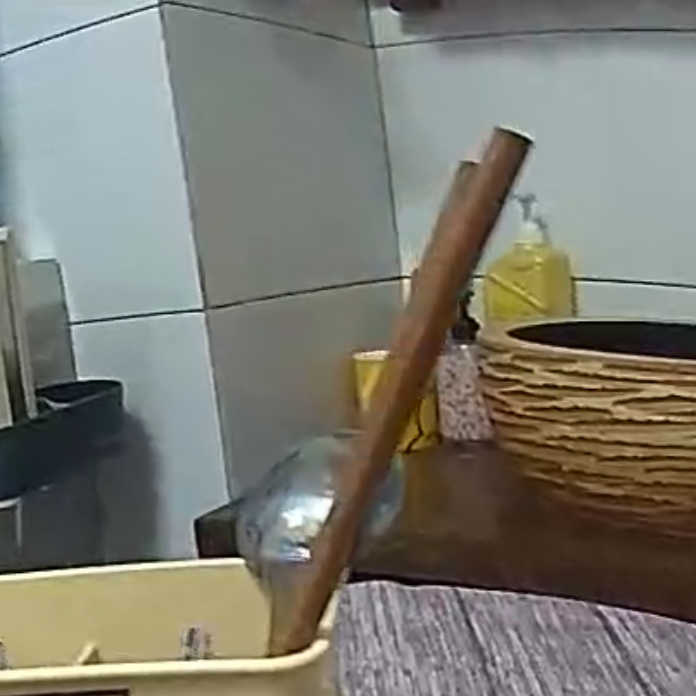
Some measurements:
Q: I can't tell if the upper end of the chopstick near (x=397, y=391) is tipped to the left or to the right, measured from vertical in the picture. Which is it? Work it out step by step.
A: Ends: upper (x=503, y=127); lower (x=288, y=661)
Result: To the right.
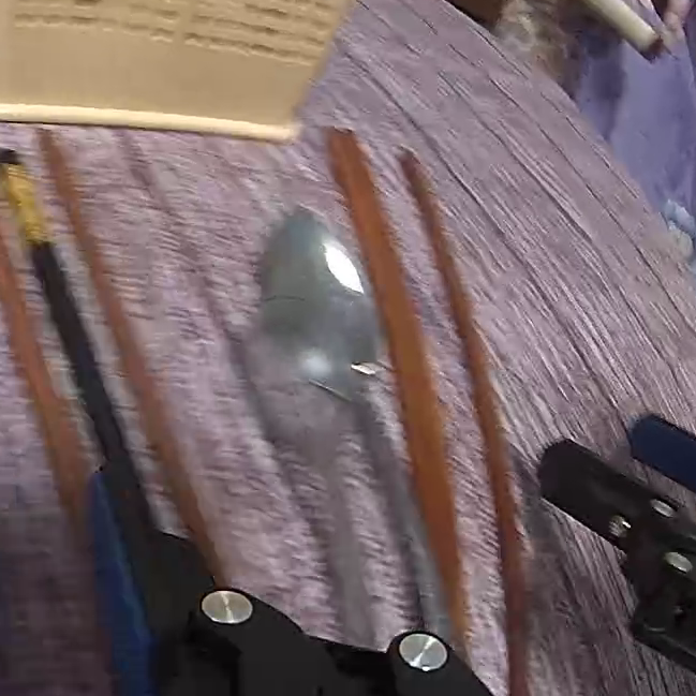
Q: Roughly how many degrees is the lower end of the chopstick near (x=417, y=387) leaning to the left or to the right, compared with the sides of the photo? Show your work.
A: Ends: lower (x=455, y=656); upper (x=335, y=127)
Result: To the right by 13 deg.
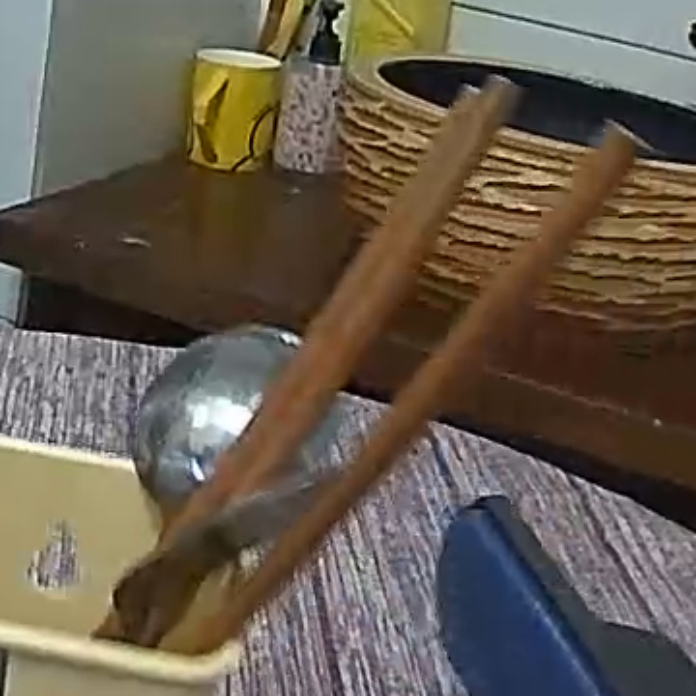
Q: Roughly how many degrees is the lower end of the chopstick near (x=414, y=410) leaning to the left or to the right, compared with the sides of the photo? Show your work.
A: Ends: lower (x=179, y=669); upper (x=628, y=134)
Result: To the left by 40 deg.
